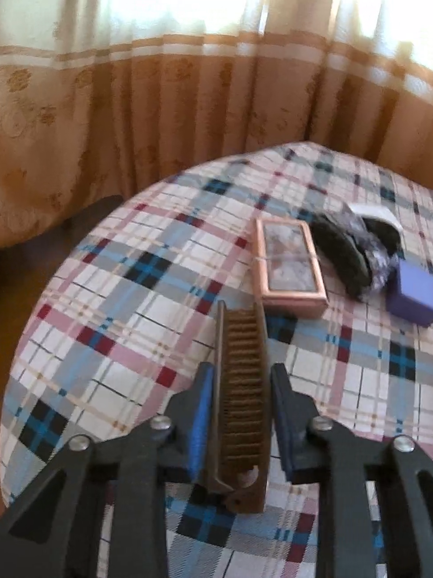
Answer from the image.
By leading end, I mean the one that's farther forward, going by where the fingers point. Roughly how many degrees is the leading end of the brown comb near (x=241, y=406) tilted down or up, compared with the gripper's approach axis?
38 degrees up
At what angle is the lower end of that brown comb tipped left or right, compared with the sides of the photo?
2 degrees left
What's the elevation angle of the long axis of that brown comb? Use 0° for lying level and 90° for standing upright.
1 degree
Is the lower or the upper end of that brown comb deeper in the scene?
the upper end
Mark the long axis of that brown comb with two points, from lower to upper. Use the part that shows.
(x=237, y=513) and (x=245, y=297)
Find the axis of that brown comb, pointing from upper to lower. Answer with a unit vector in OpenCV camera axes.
[-0.09, 0.77, -0.63]
